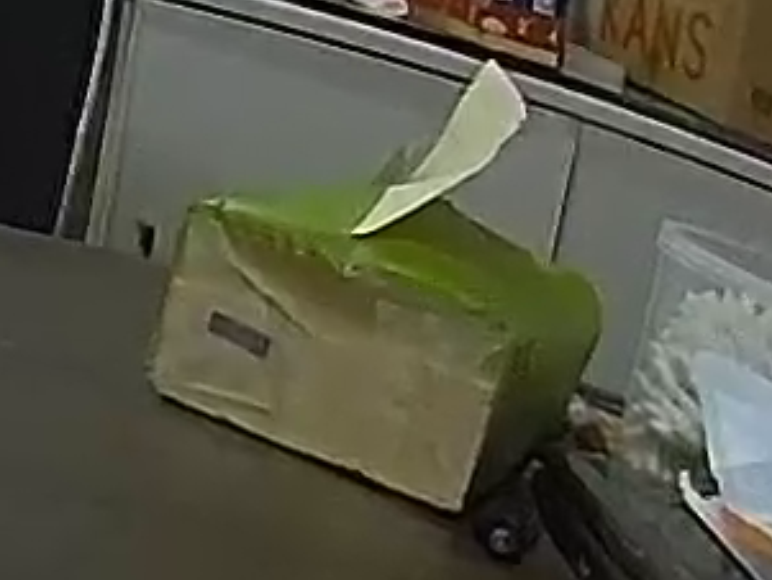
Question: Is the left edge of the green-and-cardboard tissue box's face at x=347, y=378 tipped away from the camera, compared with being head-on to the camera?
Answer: Yep

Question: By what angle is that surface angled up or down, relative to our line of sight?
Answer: 1° up

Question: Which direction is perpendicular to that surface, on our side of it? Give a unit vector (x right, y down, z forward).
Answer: [-0.22, -0.06, -0.97]

